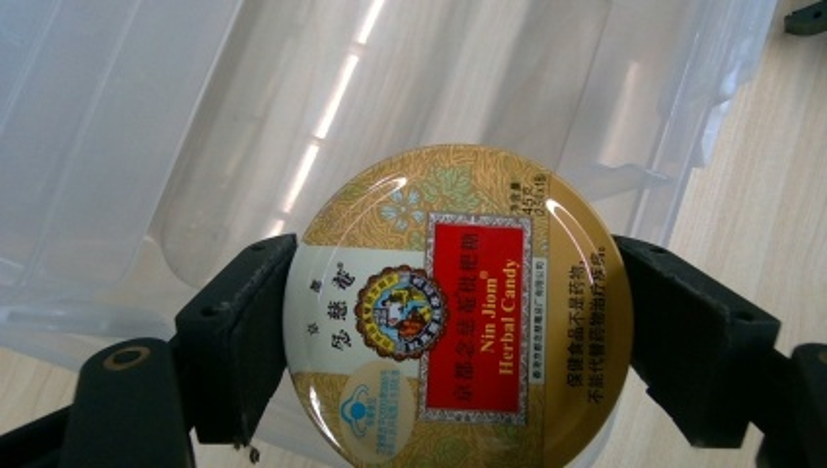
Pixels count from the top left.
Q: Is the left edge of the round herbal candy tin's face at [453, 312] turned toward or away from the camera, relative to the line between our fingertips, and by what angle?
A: 1° away from the camera
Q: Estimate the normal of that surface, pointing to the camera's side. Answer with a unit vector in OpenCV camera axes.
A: [-0.01, -0.08, -1.00]
